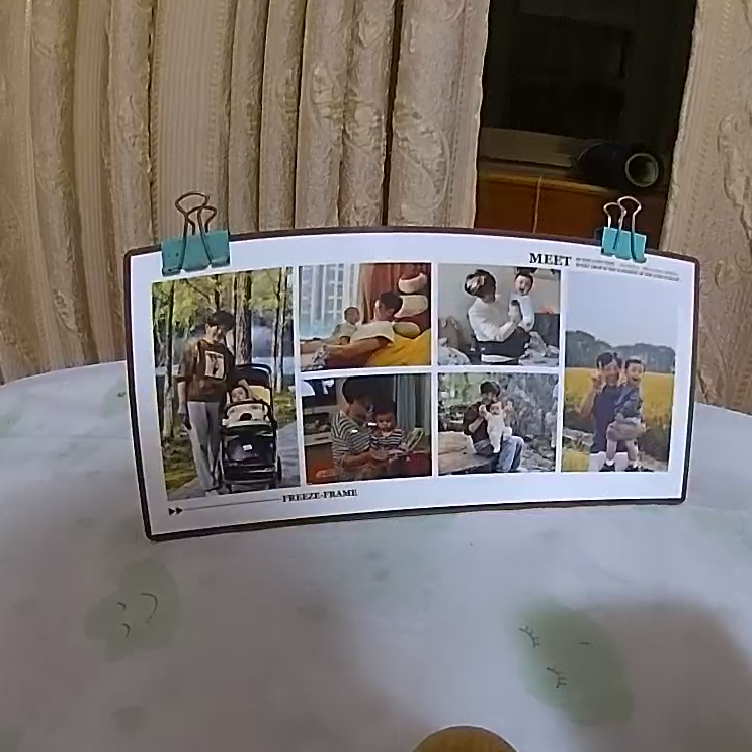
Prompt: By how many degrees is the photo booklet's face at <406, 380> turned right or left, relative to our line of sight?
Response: Right by 9°.

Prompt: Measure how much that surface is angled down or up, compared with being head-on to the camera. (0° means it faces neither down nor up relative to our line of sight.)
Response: Down by 2°.

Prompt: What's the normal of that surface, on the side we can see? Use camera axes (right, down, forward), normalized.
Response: (0.11, 0.03, -0.99)

